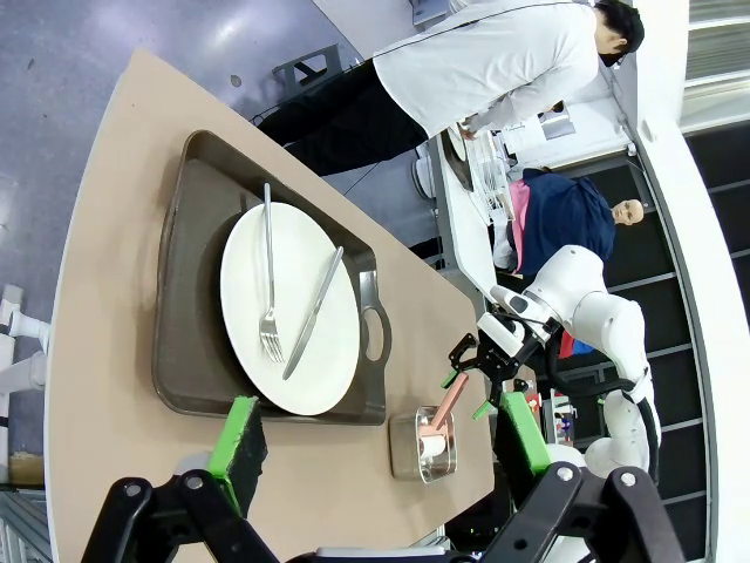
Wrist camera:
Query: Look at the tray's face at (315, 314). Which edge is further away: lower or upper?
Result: upper
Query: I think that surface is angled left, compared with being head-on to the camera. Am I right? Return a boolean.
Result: false
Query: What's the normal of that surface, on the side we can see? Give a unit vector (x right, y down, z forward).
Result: (0.83, -0.24, -0.51)
